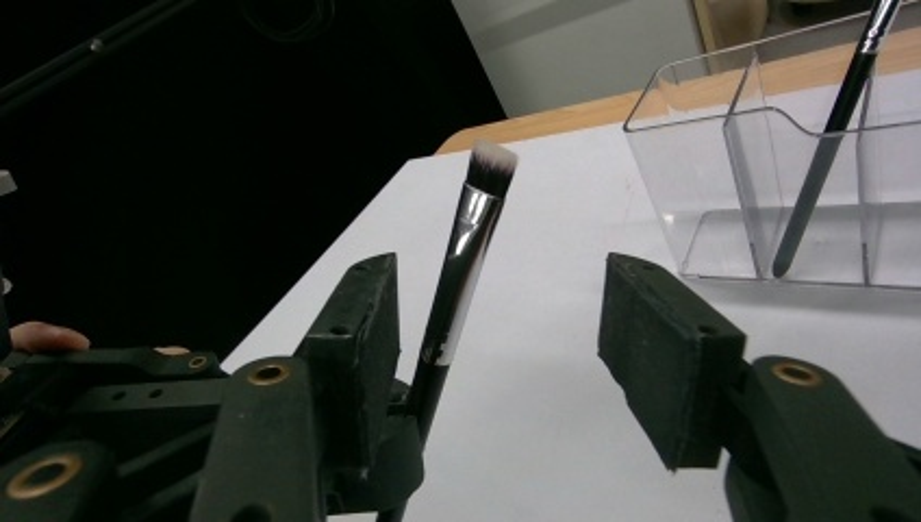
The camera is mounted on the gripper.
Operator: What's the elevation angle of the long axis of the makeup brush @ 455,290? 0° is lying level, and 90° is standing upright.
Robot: 44 deg
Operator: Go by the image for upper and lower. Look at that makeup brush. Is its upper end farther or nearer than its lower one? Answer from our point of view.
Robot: nearer
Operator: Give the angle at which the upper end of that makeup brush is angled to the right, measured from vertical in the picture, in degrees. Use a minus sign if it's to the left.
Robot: 17
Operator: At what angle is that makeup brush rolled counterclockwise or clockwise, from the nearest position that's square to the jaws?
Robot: CW by 15 deg
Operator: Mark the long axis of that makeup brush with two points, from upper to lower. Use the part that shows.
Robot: 499,145 and 410,441
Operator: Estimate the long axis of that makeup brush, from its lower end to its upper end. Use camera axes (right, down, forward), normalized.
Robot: x=0.26, y=-0.88, z=-0.40
